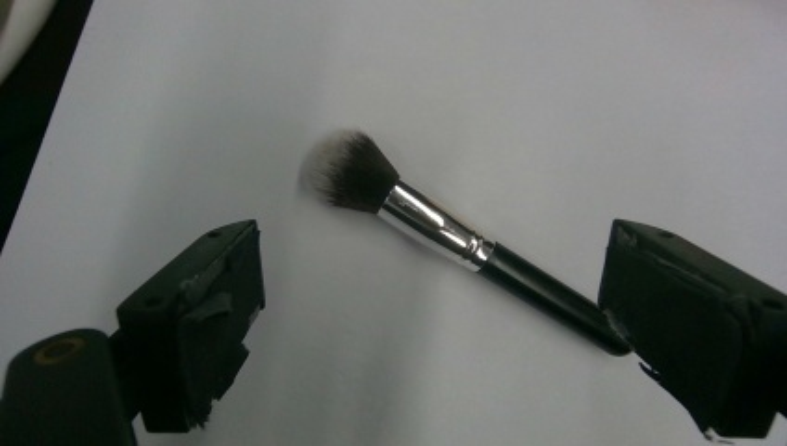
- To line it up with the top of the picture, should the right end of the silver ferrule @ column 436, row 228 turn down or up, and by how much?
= turn it 34 degrees up
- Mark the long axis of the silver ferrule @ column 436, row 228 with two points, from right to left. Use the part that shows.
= column 485, row 261 and column 388, row 195
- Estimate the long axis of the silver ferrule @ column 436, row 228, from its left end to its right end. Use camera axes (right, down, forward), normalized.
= [0.83, 0.55, 0.07]
